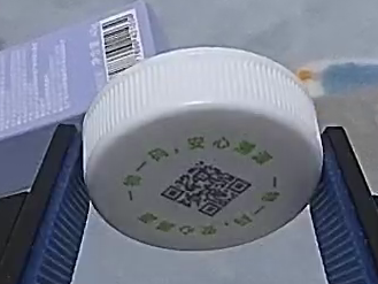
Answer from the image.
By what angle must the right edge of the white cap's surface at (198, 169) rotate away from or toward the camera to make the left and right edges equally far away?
Turn it toward the camera by 5 degrees
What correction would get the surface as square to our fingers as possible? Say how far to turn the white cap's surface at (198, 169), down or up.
Turn it up by 14 degrees
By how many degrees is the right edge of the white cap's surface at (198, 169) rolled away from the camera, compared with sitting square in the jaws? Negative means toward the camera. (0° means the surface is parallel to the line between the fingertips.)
4
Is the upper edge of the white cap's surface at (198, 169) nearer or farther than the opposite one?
Nearer
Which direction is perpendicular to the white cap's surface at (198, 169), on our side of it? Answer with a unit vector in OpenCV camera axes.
[0.05, 0.68, -0.73]
